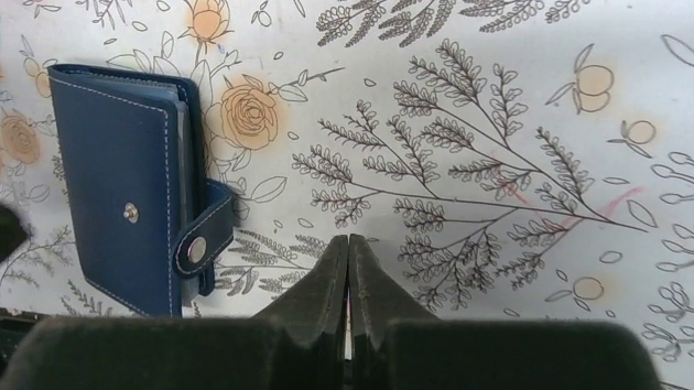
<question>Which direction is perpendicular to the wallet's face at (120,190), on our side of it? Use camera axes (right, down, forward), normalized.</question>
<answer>[-0.48, 0.30, -0.82]</answer>
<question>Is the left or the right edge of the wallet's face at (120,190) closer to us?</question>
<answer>Right</answer>
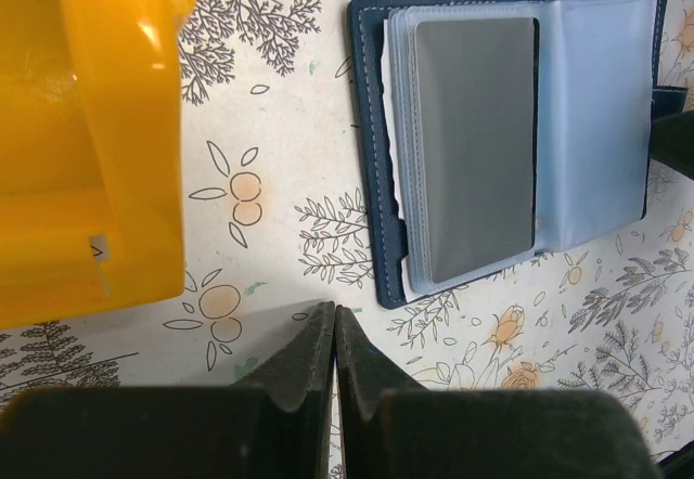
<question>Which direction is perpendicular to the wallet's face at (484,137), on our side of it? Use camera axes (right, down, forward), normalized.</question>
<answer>[0.44, 0.19, -0.88]</answer>
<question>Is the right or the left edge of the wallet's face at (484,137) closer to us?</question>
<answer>Left</answer>
